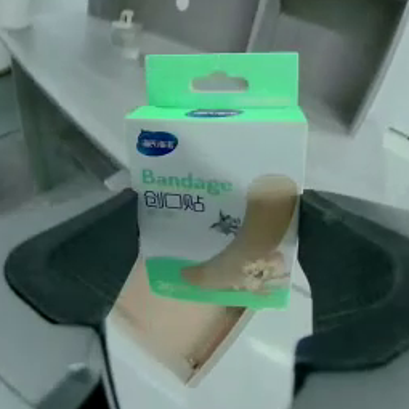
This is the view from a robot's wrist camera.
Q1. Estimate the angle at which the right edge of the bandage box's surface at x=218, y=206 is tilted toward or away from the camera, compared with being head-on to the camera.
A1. 6° toward.

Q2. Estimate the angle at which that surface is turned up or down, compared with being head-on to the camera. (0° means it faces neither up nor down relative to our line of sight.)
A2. 35° down.

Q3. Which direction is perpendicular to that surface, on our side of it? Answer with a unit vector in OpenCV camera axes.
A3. [-0.14, 0.56, -0.81]

